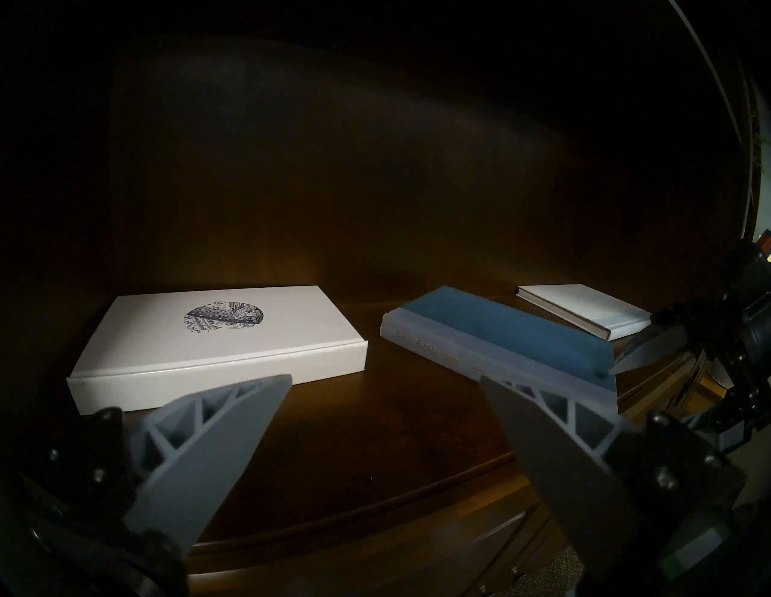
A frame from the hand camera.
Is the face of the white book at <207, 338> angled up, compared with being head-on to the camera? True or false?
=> True
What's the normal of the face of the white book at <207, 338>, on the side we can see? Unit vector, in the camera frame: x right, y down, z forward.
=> x=0.14, y=-0.92, z=-0.36
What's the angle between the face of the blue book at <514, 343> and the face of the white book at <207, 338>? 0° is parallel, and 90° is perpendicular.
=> 1°
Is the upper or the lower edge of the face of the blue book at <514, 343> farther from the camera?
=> Upper
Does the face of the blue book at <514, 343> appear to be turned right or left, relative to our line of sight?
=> Right
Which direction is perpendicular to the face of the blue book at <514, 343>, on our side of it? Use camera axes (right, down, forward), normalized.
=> x=0.12, y=-0.92, z=-0.38
